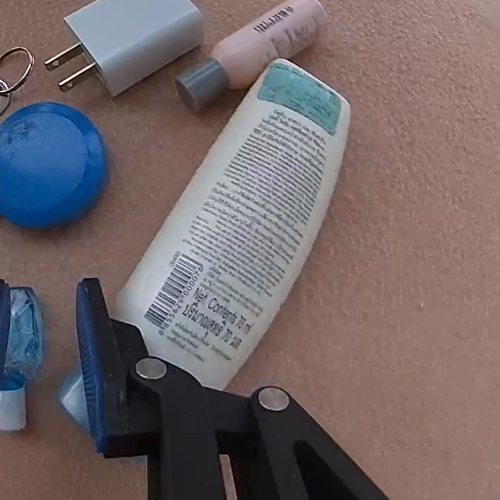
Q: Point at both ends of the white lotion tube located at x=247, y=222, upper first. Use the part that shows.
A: x=314, y=74 and x=160, y=360
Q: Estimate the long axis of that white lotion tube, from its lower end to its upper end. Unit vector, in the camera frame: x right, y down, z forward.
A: [0.49, -0.85, 0.20]
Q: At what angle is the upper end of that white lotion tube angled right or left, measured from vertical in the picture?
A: right by 28 degrees
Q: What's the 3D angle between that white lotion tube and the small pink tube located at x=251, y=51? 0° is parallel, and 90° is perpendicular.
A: 27 degrees
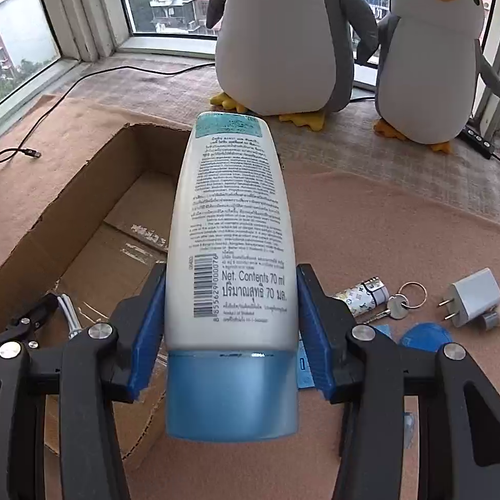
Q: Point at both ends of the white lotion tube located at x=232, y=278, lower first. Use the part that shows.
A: x=229, y=441 and x=234, y=112
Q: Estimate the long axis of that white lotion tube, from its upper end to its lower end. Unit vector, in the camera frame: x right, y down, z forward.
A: [0.01, 0.93, -0.38]
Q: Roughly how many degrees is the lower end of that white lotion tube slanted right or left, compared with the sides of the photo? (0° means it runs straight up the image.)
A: left by 1 degree
